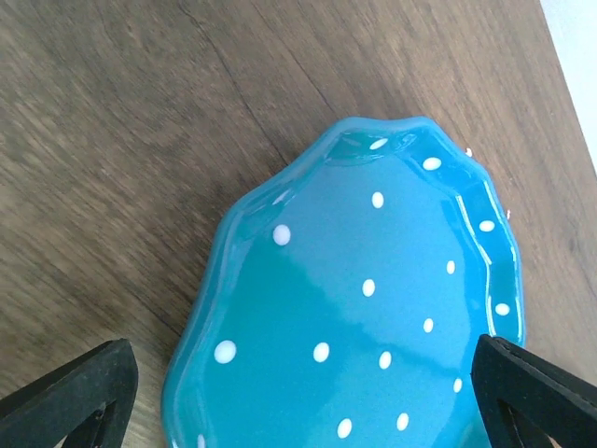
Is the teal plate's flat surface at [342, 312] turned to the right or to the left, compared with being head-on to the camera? To the right.
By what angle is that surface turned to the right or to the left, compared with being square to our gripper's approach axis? To the right by 37 degrees.
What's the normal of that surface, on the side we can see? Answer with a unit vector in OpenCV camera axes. x=0.55, y=0.01, z=-0.83
